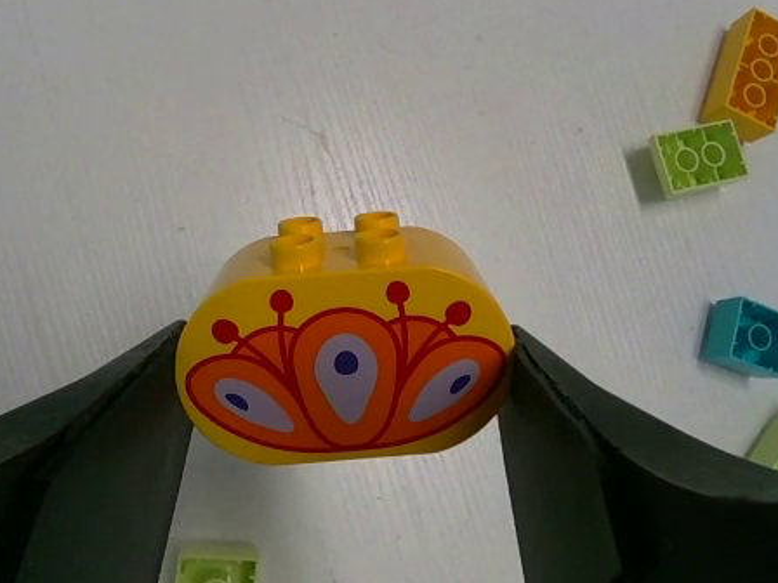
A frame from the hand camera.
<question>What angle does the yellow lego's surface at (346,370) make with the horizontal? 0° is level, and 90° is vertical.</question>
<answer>29 deg.</answer>
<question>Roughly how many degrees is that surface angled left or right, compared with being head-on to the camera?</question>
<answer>0 deg.</answer>
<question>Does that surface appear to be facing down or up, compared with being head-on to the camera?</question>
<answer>Down.</answer>
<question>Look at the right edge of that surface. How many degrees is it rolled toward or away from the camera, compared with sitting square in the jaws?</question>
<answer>Away from the camera by 3 deg.</answer>
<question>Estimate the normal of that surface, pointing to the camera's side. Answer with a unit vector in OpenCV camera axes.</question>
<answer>[0.06, 0.35, -0.94]</answer>
